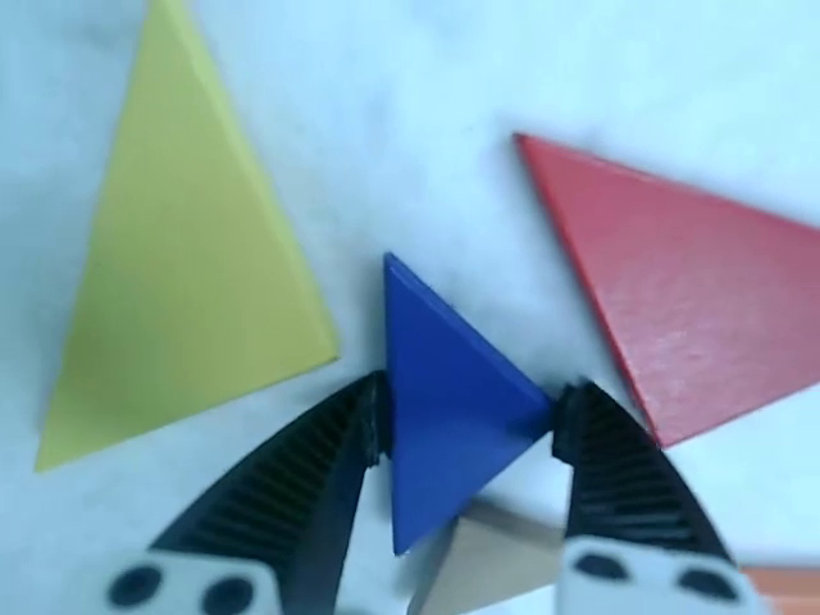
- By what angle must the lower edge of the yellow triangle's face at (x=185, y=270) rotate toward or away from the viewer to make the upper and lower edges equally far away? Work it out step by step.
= Normal (right, down, forward): (-0.08, 0.32, -0.94)
Result: Turn it toward the viewer by 17 deg.
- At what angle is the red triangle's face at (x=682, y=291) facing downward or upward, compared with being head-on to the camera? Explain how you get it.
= Normal (right, down, forward): (-0.07, 0.31, -0.95)
Result: Down by 18 deg.
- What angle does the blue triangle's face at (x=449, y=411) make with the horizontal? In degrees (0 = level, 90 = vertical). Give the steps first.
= Normal (right, down, forward): (-0.05, 0.33, -0.94)
Up: (-0.04, 0.34, -0.94)
Result: 1 deg.
